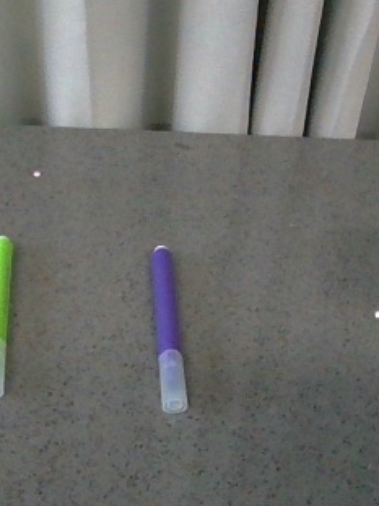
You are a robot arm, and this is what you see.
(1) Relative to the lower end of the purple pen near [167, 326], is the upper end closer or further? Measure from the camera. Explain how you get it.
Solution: Ends: upper [160, 246]; lower [174, 413]
Axis, lower to upper (right, down, forward): (-0.09, -0.68, 0.73)
Result: further
